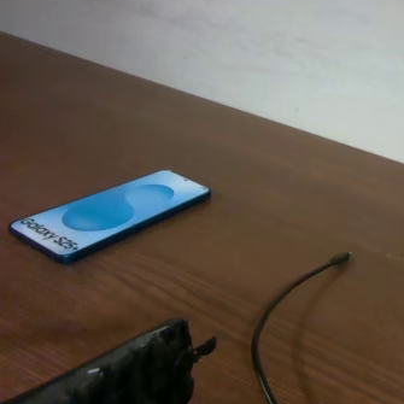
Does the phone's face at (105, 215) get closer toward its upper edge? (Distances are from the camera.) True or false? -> false
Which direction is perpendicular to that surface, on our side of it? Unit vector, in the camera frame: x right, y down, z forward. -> x=-0.02, y=-0.86, z=-0.52
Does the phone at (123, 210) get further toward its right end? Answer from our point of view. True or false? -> true
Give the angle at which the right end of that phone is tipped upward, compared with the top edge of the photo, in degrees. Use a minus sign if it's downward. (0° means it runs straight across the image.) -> 22
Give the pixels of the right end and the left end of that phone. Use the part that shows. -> (203, 177) and (22, 251)
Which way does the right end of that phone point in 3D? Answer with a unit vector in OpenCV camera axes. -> x=0.72, y=-0.37, z=0.58
